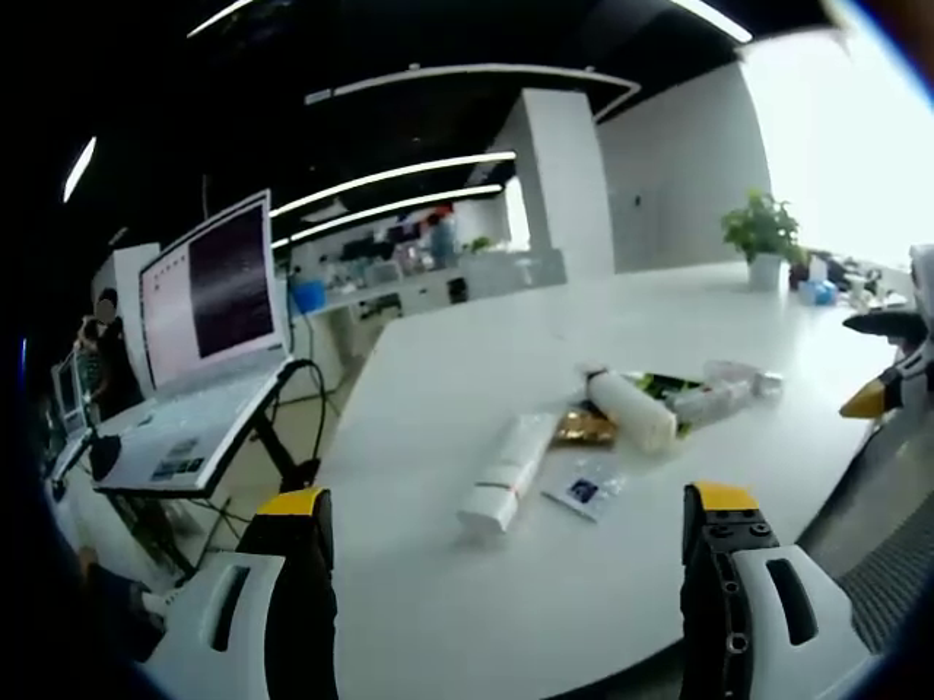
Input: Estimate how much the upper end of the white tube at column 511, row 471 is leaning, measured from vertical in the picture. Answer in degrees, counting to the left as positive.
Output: -28
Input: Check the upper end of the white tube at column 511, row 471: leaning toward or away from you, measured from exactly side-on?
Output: away
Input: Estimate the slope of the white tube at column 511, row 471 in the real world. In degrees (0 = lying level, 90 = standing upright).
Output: 5 degrees
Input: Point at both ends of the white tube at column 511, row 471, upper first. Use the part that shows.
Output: column 543, row 407 and column 476, row 532
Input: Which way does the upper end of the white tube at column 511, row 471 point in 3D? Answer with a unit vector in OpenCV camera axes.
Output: [0.44, -0.30, 0.85]
